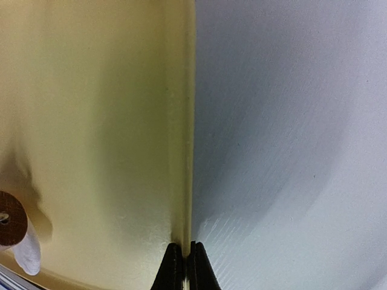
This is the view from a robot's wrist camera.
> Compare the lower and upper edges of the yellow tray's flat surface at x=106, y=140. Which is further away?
The lower edge.
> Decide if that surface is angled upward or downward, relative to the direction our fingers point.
Upward.
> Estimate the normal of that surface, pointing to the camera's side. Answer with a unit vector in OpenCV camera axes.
[-0.04, 0.31, -0.95]
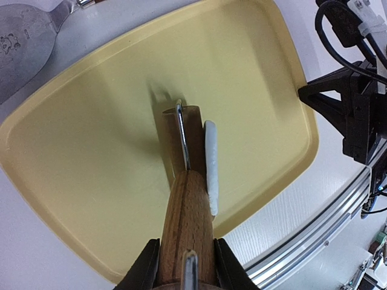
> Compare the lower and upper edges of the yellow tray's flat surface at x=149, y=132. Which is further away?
The lower edge.
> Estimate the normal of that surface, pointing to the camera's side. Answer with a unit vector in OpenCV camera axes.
[0.32, 0.22, -0.92]
